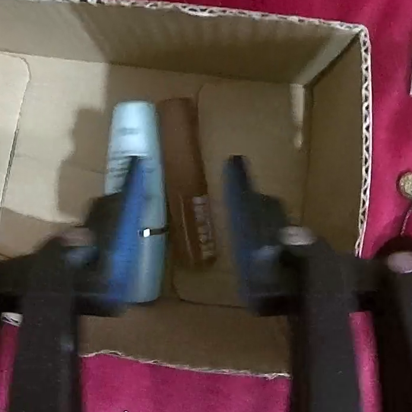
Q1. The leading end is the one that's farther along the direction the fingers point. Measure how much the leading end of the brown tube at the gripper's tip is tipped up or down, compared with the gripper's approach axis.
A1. 58° up.

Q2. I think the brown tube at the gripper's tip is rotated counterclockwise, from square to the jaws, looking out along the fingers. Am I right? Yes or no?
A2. Yes.

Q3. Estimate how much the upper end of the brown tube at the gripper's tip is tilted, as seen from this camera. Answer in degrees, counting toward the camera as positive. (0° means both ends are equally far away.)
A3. 0

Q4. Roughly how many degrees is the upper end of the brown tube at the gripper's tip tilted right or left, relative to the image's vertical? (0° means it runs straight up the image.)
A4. 8° left.

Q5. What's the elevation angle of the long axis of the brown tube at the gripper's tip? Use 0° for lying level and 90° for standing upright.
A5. 1°.

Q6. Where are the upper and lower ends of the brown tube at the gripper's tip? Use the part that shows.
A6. 173,98 and 196,267

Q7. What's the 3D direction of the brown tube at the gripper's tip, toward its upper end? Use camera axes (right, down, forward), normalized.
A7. x=-0.14, y=-0.99, z=-0.07

